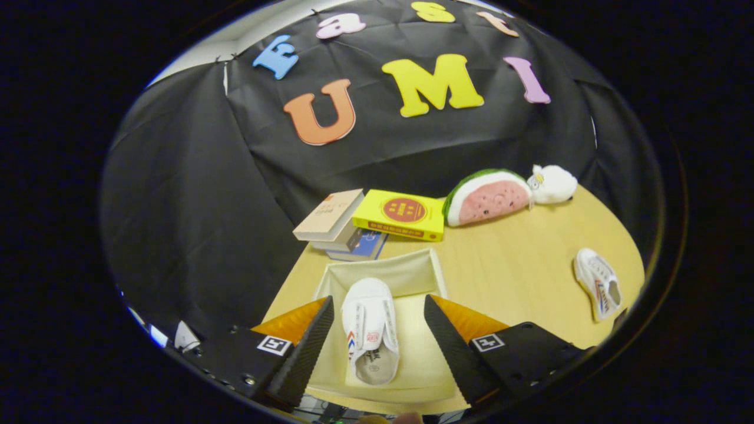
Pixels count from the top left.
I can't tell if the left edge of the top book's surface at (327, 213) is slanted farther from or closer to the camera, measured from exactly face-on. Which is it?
farther from the camera
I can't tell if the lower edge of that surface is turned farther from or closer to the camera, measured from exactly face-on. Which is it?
closer to the camera
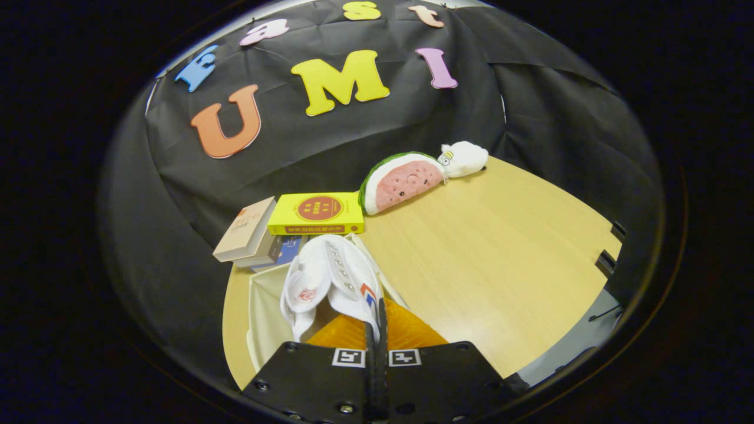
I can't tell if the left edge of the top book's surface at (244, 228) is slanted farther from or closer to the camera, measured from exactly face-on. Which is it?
farther from the camera
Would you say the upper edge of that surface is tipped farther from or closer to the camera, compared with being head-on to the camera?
farther from the camera
